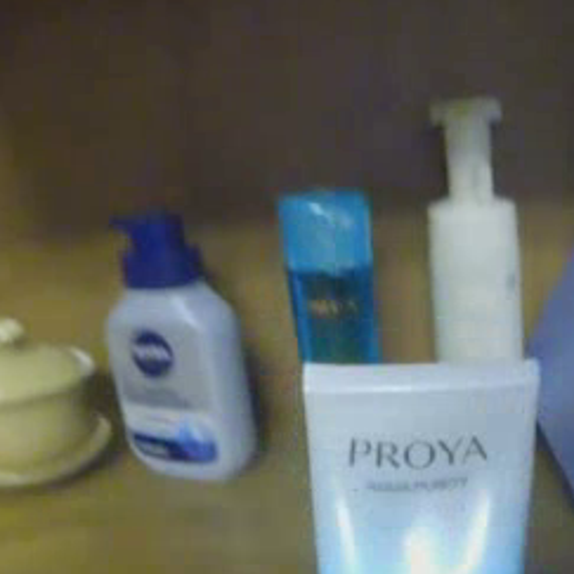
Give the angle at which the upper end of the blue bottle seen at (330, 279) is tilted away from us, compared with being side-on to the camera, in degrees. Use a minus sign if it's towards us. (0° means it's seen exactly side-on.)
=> -20
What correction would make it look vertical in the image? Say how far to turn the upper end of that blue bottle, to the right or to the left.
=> Turn it 9 degrees right.
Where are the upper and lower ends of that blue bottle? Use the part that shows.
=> (317, 190) and (344, 367)
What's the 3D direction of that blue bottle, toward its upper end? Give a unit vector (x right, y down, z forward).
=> (-0.15, -0.93, -0.34)
